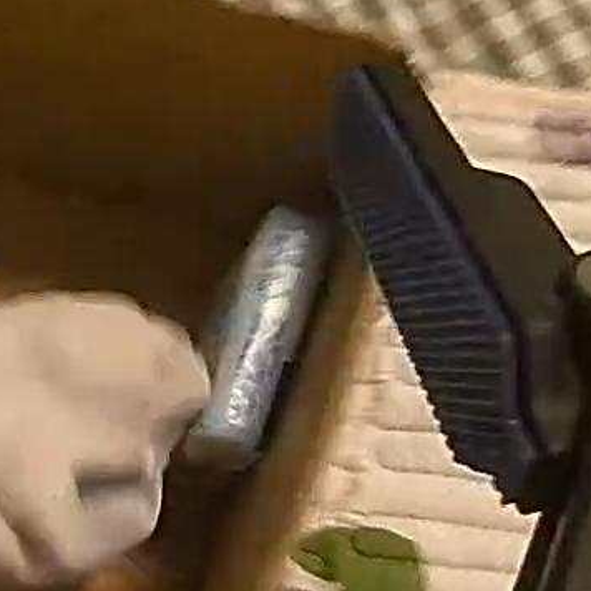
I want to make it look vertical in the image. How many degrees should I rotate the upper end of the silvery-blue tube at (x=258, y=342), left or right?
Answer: Turn it left by 17°
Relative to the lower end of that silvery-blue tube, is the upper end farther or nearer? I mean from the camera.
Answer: Farther
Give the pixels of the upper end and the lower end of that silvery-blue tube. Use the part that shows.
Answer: (x=296, y=208) and (x=215, y=474)
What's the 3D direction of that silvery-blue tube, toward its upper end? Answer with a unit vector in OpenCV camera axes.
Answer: (0.21, -0.87, 0.45)
